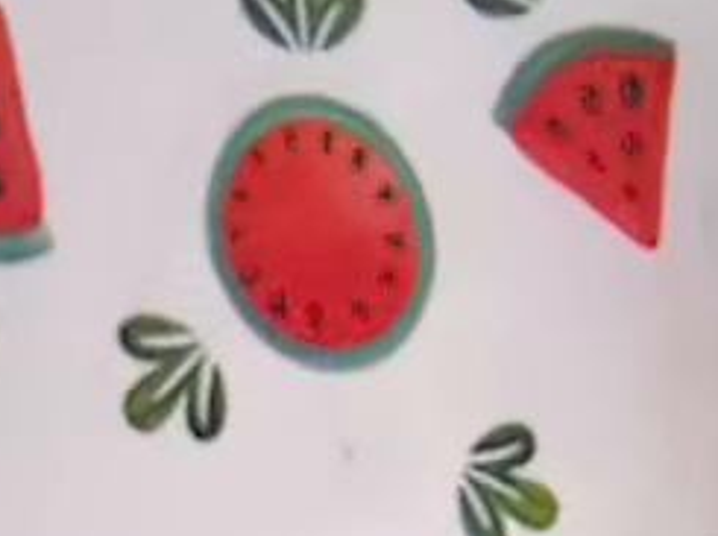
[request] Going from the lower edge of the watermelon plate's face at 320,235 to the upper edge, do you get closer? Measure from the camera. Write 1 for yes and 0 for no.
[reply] 0
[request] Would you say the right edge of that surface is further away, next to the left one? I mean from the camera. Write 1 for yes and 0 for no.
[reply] 1
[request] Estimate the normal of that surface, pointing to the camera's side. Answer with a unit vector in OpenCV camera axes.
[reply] (0.48, -0.38, -0.79)
